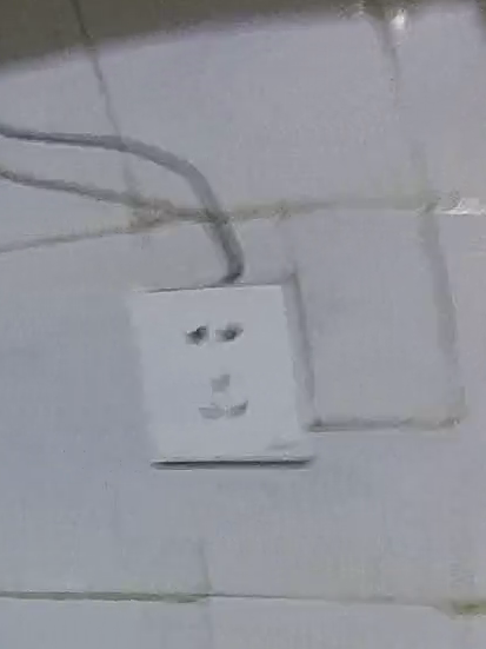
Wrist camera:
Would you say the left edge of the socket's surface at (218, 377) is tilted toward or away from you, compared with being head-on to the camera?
Away from me
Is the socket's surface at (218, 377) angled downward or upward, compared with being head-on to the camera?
Downward
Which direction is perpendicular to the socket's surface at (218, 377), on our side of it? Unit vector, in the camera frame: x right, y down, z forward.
x=-0.15, y=0.09, z=-0.98
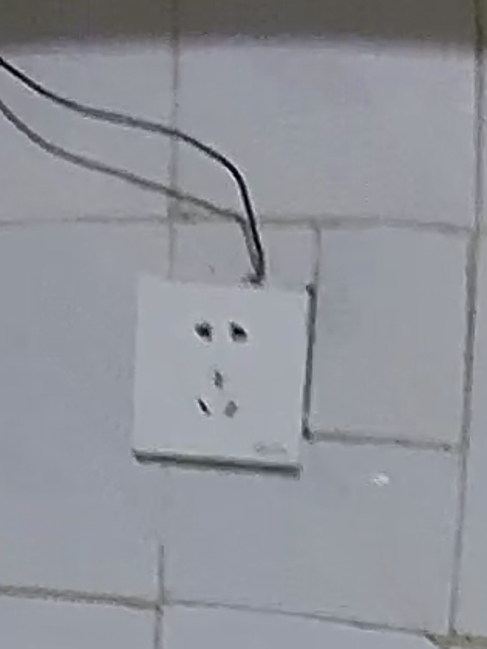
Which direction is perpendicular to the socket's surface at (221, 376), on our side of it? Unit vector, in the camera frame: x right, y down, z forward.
x=-0.24, y=-0.06, z=-0.97
